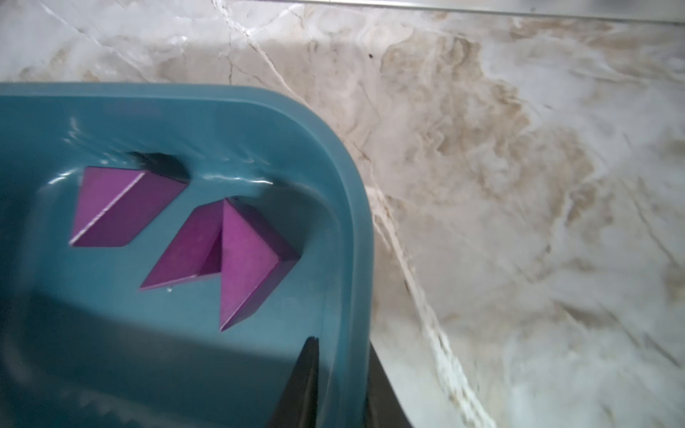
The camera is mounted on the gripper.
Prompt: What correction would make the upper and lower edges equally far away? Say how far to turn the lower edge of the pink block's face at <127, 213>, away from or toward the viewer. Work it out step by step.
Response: Normal (right, down, forward): [0.61, 0.59, -0.53]
Result: Turn it toward the viewer by 36 degrees.

